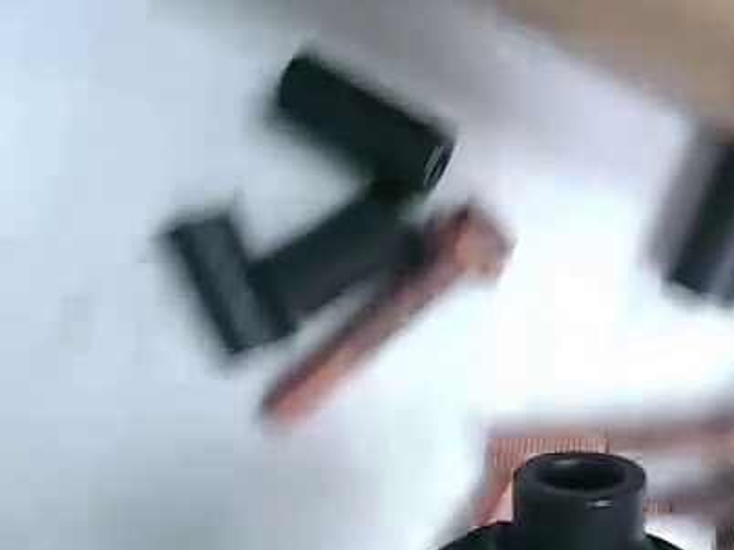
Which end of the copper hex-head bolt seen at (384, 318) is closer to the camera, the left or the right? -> Right
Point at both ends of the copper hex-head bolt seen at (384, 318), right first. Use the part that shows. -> (495, 220) and (269, 419)
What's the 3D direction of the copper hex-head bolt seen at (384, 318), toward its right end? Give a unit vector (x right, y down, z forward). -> x=0.69, y=-0.64, z=-0.34
